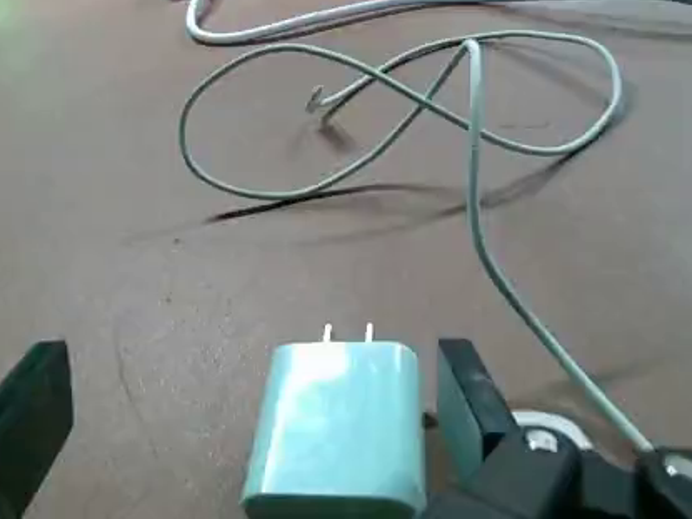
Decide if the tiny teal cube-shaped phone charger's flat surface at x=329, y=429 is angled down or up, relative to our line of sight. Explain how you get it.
Normal (right, down, forward): (-0.14, -0.67, -0.73)
Result: Up.

